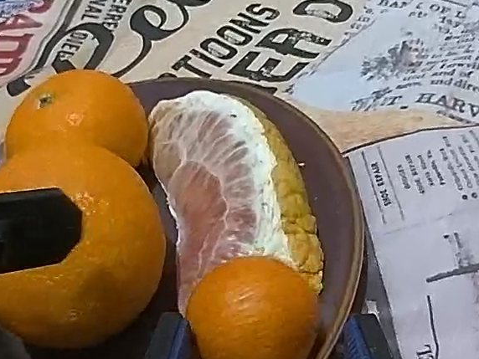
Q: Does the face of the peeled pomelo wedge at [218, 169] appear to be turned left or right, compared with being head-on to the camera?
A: left
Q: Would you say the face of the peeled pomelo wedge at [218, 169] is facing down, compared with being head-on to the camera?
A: no
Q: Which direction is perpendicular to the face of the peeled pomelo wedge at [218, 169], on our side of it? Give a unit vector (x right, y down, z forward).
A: (-0.63, -0.41, -0.66)
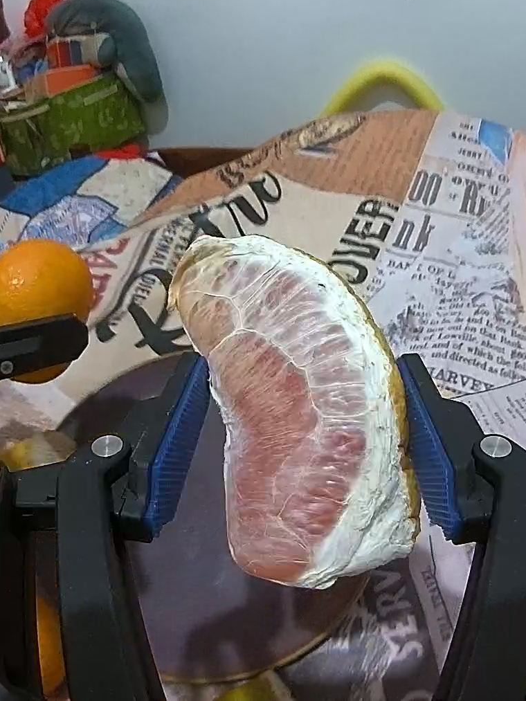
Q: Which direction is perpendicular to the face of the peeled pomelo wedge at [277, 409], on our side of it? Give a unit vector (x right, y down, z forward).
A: (-0.50, -0.30, -0.82)
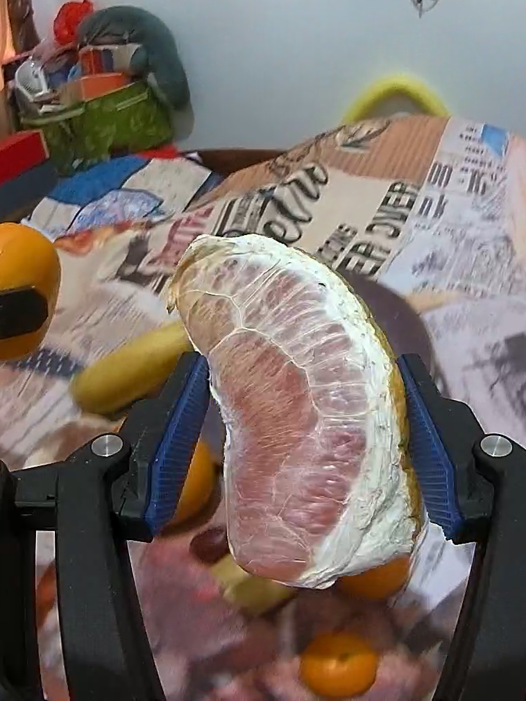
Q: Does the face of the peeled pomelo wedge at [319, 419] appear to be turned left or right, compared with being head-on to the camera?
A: left
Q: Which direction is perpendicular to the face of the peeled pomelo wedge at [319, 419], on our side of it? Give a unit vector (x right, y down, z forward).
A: (-0.37, -0.29, -0.88)
